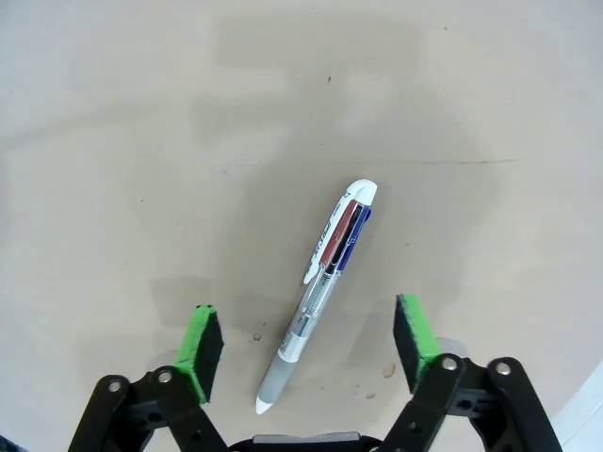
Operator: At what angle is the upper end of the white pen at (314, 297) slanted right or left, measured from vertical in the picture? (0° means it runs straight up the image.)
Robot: 24 deg right
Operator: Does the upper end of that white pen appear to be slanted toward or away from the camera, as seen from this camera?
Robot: toward the camera
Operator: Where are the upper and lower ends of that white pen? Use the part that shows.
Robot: (364, 178) and (260, 414)
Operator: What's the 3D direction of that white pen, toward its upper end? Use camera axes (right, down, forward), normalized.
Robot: [0.32, -0.87, -0.39]
